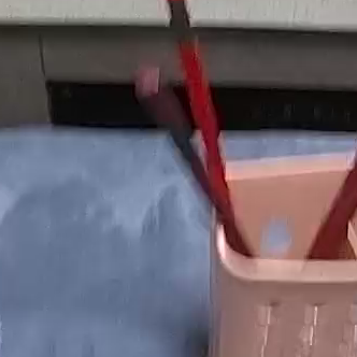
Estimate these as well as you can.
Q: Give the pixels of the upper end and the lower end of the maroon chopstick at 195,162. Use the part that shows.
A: 142,68 and 248,257
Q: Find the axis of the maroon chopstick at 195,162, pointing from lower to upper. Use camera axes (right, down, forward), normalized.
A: (-0.35, -0.57, -0.75)
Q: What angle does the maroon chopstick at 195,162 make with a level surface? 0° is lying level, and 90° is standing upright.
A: 67 degrees
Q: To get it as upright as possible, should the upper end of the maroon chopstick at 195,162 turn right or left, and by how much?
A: turn it 19 degrees right
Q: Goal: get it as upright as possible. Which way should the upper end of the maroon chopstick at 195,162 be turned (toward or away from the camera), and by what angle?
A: turn it 13 degrees away from the camera
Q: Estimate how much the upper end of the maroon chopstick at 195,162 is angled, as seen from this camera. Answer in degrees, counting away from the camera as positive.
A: -50
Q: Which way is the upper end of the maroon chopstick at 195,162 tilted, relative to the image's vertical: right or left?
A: left
